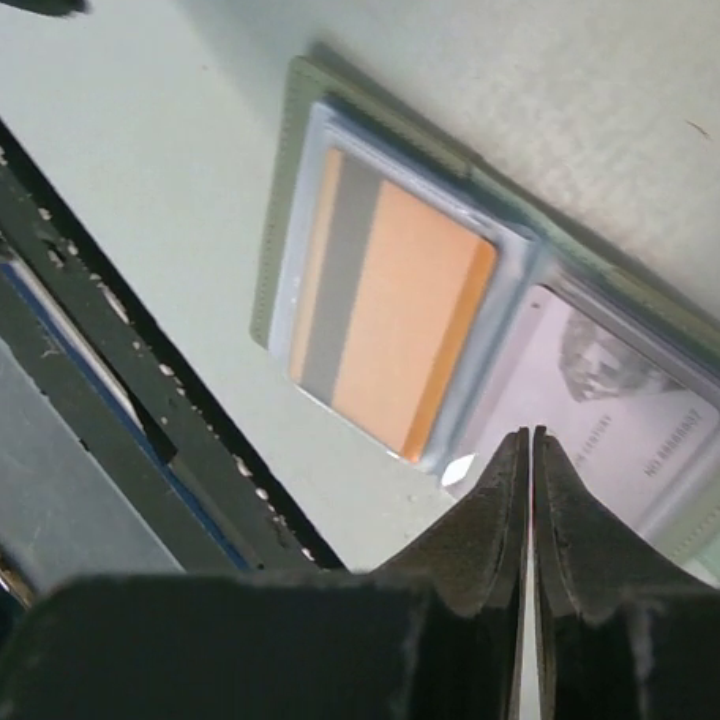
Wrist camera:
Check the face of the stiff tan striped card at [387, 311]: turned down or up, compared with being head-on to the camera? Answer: down
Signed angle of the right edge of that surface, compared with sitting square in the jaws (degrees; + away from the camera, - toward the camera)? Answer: -30
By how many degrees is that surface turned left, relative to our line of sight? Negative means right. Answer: 44
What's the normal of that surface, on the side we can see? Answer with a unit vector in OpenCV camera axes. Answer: [-0.67, 0.41, -0.62]
